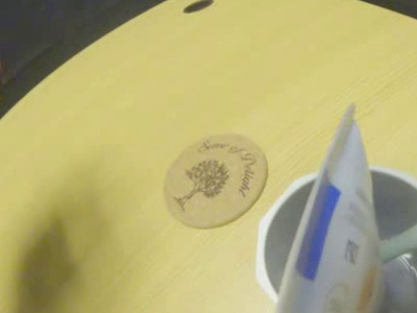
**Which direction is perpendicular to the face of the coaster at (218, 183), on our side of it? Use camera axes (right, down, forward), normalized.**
[-0.38, -0.61, -0.70]

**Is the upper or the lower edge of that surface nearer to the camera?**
Lower.

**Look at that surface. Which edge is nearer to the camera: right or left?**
Right.

